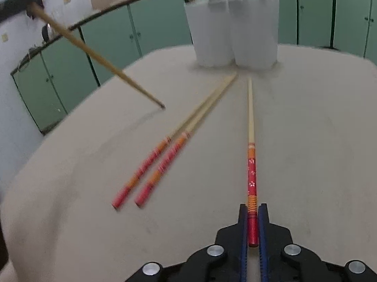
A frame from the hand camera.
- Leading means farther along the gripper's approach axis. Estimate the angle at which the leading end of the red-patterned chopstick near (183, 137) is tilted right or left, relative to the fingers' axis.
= Right by 17 degrees
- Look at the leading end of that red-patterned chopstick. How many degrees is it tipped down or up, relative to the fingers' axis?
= Up by 31 degrees
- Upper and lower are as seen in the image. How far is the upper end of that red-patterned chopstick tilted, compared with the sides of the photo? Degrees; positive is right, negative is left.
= 37
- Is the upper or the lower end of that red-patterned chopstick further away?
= The upper end
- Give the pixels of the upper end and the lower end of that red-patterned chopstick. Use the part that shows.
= (236, 73) and (137, 206)
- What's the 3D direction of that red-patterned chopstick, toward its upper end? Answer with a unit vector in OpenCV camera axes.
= (0.46, -0.64, 0.62)
